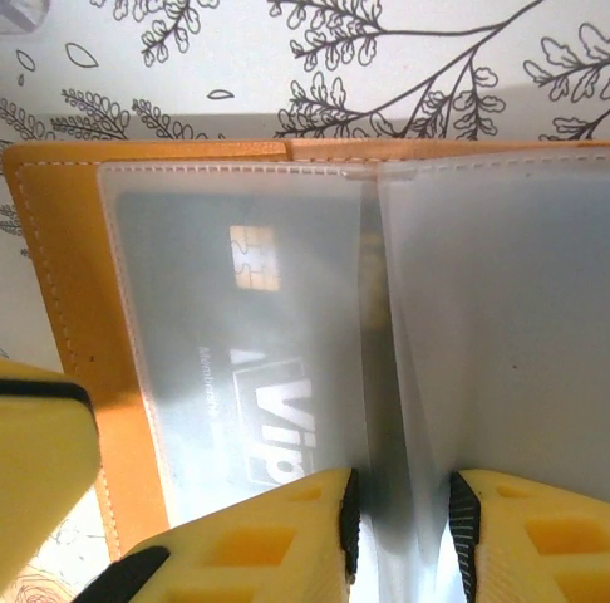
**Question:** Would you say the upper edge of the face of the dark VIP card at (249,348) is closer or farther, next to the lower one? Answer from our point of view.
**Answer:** closer

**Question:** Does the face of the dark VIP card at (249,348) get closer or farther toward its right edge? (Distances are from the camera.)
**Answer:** closer

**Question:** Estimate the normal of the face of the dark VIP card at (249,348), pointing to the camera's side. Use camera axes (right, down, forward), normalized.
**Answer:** [-0.45, 0.33, -0.83]

